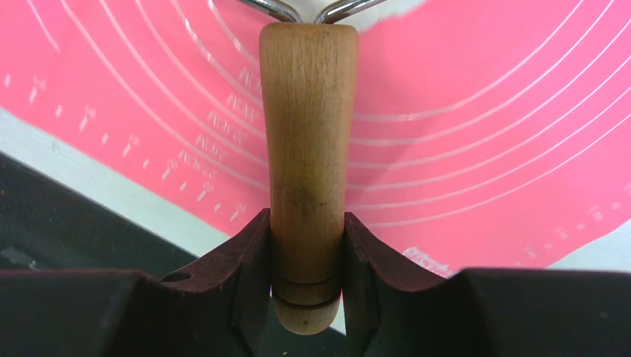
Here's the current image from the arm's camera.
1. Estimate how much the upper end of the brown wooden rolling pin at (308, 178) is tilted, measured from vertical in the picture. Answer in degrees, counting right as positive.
1
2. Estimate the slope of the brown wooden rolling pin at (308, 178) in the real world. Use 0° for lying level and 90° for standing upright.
7 degrees
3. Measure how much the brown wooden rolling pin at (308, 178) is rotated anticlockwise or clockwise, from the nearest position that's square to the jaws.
1 degree clockwise
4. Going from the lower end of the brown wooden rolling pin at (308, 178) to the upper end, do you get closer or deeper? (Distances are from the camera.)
closer
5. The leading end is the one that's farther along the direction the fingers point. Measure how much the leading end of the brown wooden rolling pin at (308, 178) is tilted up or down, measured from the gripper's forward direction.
66 degrees up
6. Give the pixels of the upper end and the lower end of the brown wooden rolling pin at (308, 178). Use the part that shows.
(309, 23) and (306, 334)
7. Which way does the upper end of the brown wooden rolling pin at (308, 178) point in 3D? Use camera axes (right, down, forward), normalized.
x=0.02, y=-0.90, z=-0.44
